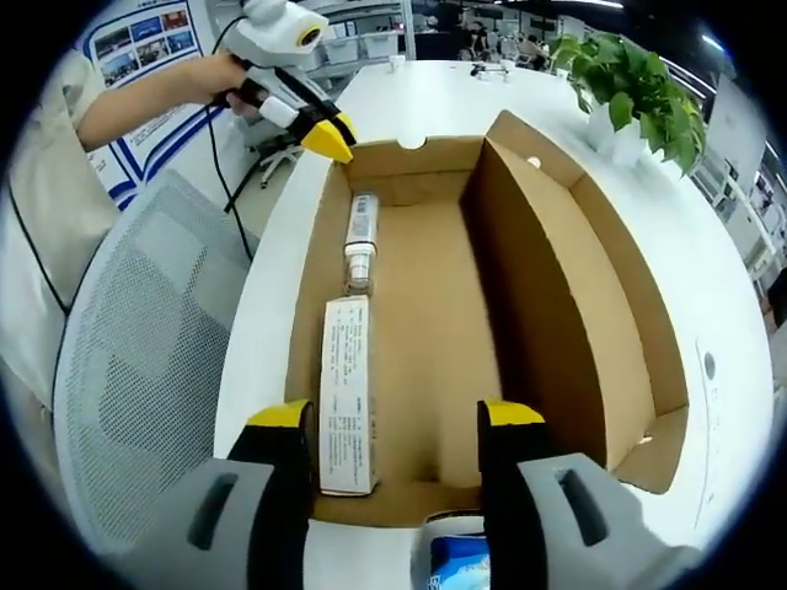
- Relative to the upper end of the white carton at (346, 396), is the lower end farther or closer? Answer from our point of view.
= Closer
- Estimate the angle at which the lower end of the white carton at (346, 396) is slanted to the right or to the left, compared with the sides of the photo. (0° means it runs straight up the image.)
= Right by 1 degree
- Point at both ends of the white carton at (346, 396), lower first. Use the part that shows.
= (350, 495) and (347, 296)
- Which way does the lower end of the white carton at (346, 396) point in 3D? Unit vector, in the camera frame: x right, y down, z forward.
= [0.06, 0.86, -0.51]
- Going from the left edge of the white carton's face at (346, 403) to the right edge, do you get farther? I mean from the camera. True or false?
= False
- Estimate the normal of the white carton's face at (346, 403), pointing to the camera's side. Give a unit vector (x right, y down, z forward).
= [-0.07, -0.51, -0.85]
